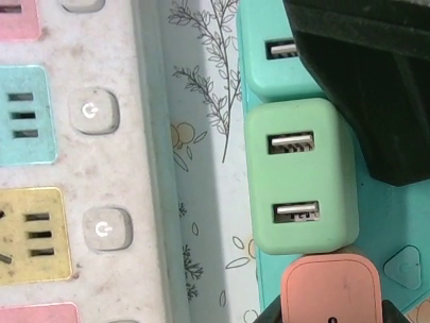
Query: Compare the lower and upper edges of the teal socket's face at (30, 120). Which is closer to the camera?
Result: lower
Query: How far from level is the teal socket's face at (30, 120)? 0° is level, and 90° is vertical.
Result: 0°
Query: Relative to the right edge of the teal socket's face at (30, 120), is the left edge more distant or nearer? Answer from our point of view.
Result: more distant
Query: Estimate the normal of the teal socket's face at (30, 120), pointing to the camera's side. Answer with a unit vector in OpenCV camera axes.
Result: x=-0.18, y=-0.13, z=-0.98
